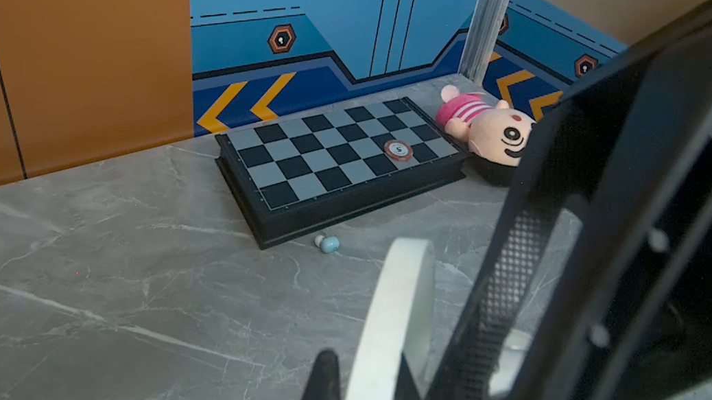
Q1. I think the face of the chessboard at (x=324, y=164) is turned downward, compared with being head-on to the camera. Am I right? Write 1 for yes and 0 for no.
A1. 0

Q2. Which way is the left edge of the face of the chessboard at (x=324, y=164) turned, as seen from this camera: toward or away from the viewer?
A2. Toward

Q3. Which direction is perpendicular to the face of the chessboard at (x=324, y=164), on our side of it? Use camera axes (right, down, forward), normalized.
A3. (0.16, -0.73, -0.66)

